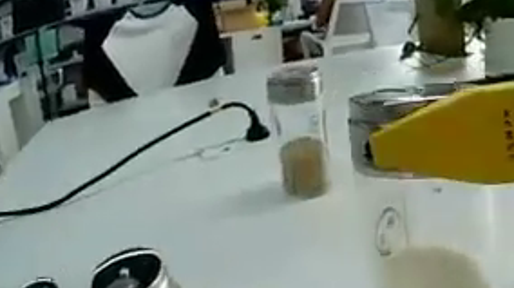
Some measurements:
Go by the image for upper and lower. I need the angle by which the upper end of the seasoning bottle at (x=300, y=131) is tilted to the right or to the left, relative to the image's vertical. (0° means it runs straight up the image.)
Left by 7 degrees.

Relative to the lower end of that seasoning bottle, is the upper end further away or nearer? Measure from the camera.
Nearer.

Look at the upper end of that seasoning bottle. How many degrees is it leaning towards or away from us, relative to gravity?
Away by 1 degree.

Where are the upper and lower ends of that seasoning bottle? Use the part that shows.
(x=294, y=65) and (x=309, y=197)

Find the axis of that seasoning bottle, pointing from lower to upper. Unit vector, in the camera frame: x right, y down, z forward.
x=-0.16, y=-0.93, z=-0.33

